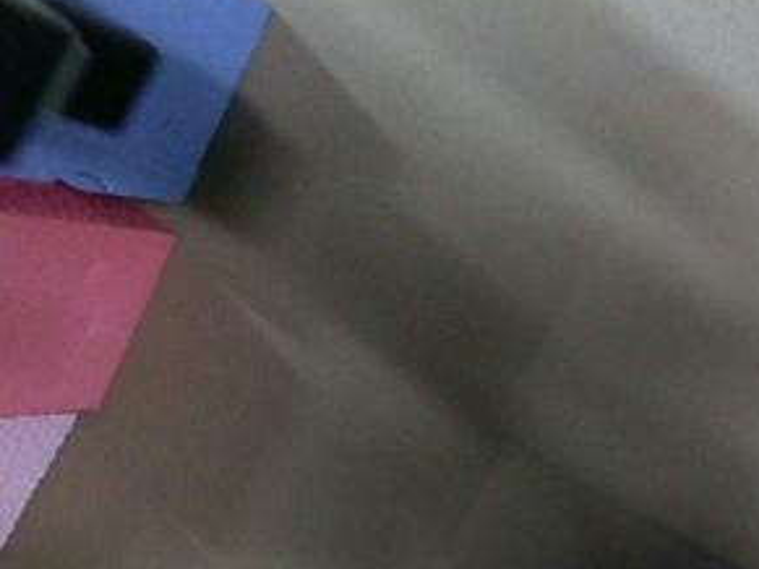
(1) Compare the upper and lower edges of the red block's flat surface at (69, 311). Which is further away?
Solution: The lower edge.
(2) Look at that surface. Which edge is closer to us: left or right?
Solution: The left edge.
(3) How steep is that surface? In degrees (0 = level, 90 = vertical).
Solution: 89°.
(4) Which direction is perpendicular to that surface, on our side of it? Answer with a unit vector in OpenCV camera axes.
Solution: (0.73, 0.52, -0.45)
